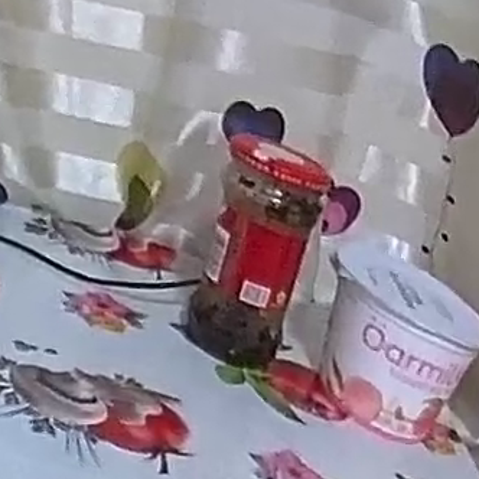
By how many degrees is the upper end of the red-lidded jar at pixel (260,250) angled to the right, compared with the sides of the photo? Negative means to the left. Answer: 16
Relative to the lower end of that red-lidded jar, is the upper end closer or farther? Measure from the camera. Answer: closer
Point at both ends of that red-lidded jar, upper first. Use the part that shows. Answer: (289,137) and (224,361)
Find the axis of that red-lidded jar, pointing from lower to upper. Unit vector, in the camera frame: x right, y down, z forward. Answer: x=0.31, y=-0.90, z=-0.30
